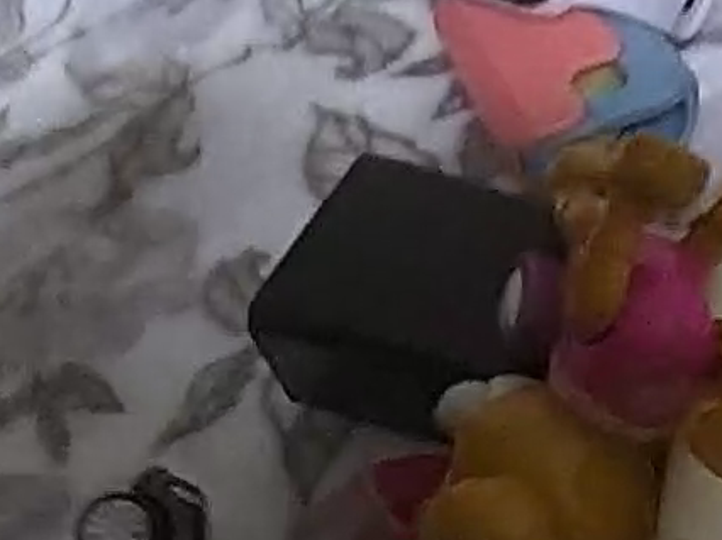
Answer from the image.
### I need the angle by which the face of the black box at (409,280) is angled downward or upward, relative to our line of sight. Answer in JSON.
{"direction": "up", "degrees": 39}

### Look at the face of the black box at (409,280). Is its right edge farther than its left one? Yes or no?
no

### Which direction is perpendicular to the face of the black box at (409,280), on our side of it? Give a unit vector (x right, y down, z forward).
x=-0.21, y=-0.63, z=-0.75

